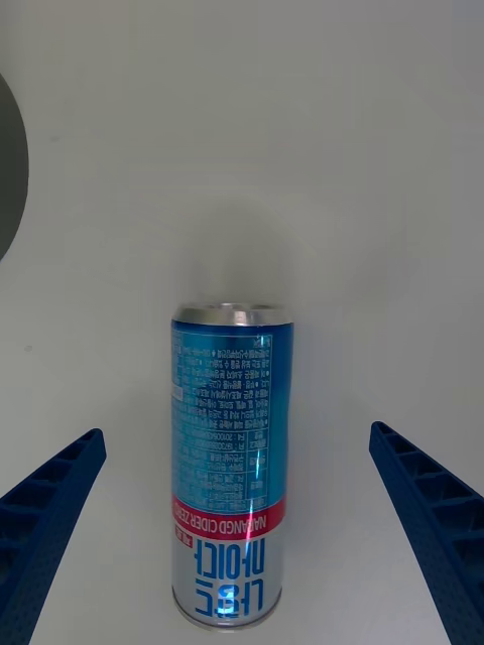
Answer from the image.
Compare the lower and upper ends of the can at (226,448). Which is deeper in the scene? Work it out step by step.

Ends: lower (223,628); upper (229,303)
Axis, upper to lower (right, down, forward): (-0.02, 0.99, 0.11)
Result: Lower

